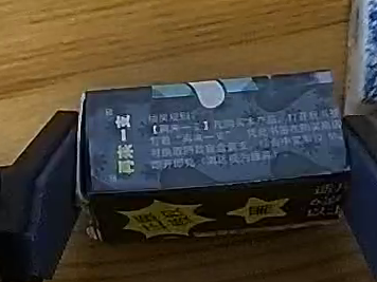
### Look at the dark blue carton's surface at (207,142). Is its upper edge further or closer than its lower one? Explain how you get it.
Normal (right, down, forward): [-0.05, -0.42, -0.90]
Result: further

